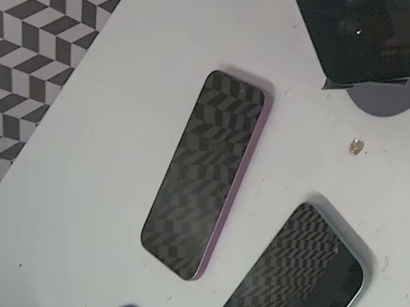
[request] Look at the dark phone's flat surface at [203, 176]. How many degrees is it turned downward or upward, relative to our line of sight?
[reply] 11 degrees up.
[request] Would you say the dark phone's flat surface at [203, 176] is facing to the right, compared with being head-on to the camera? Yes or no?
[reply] No.
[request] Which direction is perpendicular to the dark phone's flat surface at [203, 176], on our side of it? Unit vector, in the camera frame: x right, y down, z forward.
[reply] x=-0.64, y=-0.18, z=-0.75
